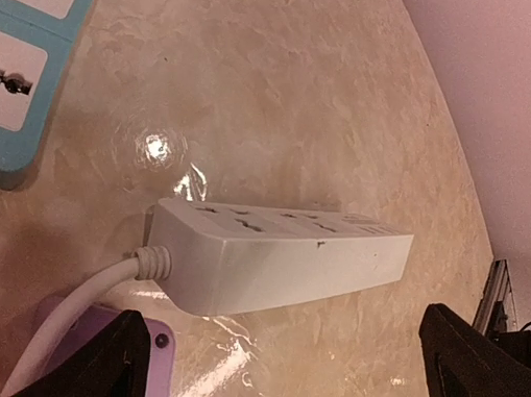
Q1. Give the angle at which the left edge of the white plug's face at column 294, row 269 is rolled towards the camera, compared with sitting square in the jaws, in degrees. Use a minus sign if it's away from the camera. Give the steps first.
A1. Normal (right, down, forward): (0.68, 0.21, -0.70)
Line between the fingertips: (1.00, -0.02, -0.04)
Result: 45

